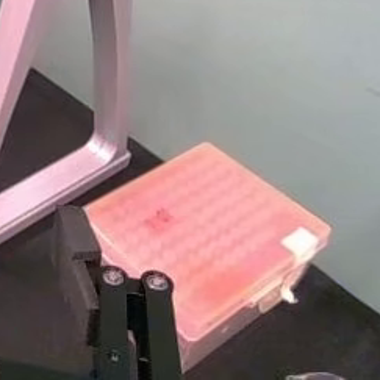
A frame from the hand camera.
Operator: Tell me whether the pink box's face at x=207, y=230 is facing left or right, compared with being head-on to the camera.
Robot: right
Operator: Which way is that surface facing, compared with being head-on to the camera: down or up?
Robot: up
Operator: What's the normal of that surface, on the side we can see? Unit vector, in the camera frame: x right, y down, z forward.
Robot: (0.25, -0.67, -0.69)
